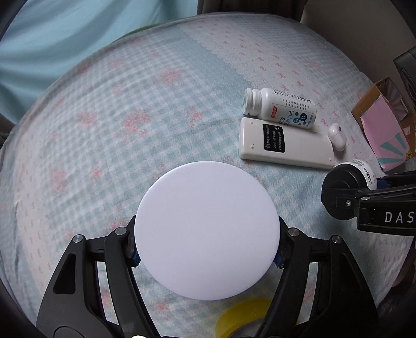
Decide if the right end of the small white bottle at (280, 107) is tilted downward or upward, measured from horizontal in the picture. down
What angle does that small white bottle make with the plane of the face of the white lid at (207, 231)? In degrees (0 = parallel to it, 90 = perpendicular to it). 2°
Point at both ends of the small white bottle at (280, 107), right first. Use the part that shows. (315, 117) and (243, 100)
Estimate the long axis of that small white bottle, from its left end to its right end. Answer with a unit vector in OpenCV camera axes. [0.98, 0.17, -0.09]
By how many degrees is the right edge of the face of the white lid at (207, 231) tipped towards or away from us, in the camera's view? 0°
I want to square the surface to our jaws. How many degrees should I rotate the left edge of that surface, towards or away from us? turn it 1° towards us
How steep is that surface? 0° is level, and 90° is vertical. 1°
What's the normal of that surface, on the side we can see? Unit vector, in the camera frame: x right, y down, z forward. [0.00, -0.31, -0.95]
